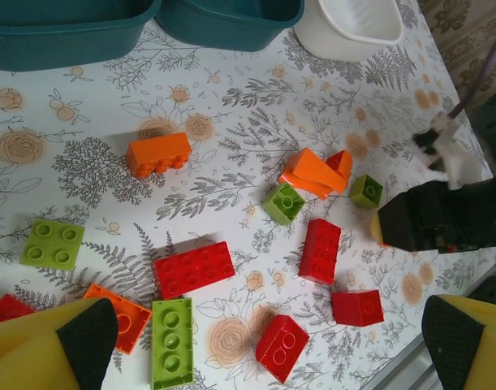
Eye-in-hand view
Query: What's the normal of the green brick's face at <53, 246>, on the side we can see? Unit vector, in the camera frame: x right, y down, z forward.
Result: [0.45, -0.23, -0.86]
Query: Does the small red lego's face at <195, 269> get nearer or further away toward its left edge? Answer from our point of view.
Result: Nearer.
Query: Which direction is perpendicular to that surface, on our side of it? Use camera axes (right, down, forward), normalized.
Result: [0.45, -0.24, -0.86]
